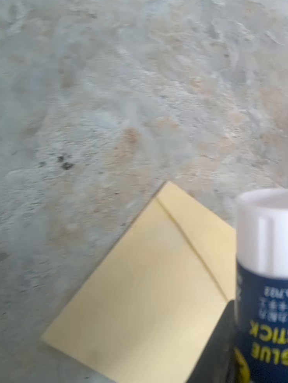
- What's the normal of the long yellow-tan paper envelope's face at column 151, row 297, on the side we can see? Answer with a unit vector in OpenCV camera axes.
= [0.03, -0.31, -0.95]
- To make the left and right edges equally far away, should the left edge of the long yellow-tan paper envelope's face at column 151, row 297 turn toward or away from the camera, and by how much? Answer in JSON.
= {"turn": "away", "degrees": 3}
